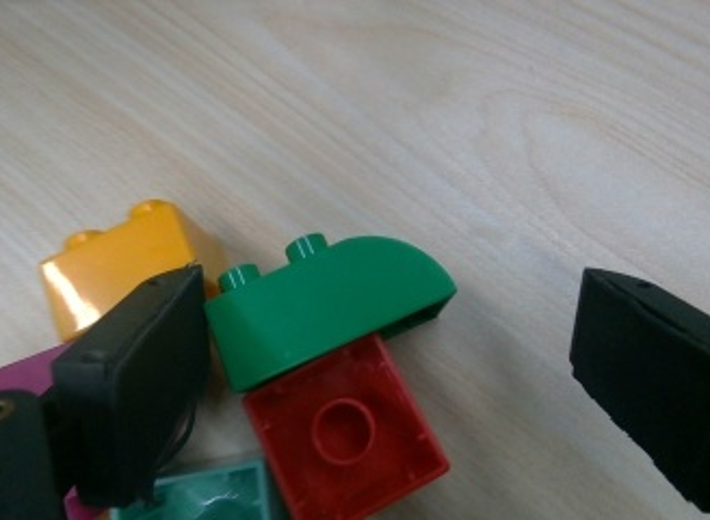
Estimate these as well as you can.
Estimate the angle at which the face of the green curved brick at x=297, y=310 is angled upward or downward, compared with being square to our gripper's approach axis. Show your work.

Normal (right, down, forward): x=-0.04, y=-0.33, z=-0.94
Fingers: x=-0.02, y=-0.31, z=0.95
Result: 37 degrees up.

